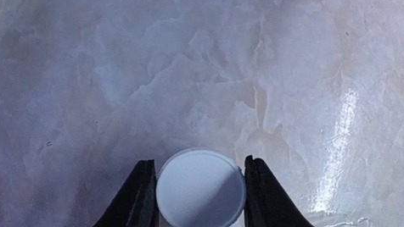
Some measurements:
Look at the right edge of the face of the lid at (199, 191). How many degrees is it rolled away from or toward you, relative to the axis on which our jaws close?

Away from me by 3°.

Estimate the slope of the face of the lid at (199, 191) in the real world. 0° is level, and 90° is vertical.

4°.

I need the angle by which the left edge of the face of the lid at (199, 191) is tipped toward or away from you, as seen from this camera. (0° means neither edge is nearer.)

Toward me by 3°.

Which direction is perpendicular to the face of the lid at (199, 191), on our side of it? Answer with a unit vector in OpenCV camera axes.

x=0.05, y=-0.22, z=-0.98

